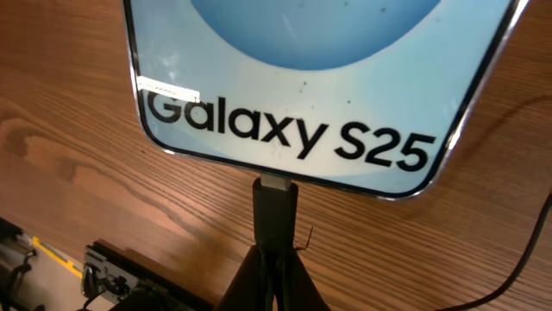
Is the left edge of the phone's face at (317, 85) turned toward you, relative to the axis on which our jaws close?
No.
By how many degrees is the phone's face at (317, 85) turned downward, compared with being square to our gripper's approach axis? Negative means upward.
1
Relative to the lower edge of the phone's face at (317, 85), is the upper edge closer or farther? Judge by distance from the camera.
Closer.
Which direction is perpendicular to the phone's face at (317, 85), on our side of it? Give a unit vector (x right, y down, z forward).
(-0.20, 0.43, -0.88)
